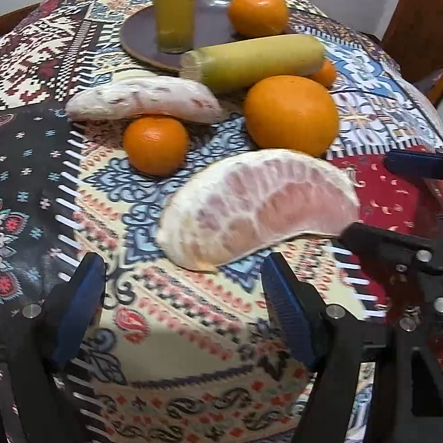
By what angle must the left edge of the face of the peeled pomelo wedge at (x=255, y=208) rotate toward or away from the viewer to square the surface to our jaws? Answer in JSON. {"turn": "away", "degrees": 6}
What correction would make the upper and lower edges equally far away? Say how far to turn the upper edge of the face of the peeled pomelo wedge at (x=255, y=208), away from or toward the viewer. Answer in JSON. {"turn": "toward", "degrees": 12}
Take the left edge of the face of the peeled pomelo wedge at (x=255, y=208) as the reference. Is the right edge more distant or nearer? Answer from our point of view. More distant.
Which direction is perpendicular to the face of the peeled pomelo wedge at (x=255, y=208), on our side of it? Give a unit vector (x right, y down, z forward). (0.24, -0.14, -0.96)
